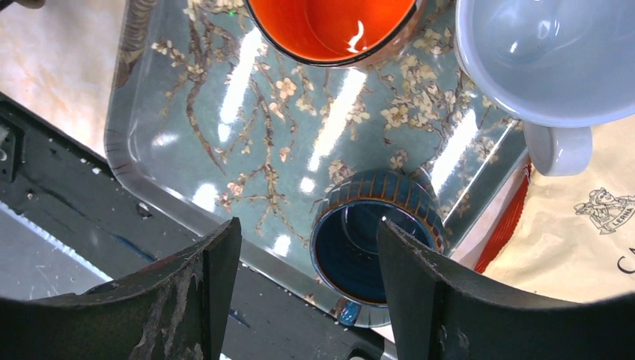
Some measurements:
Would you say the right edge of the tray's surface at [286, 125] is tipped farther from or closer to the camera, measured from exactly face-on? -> Closer
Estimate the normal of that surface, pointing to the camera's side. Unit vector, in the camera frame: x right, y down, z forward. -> x=-0.29, y=0.27, z=-0.92
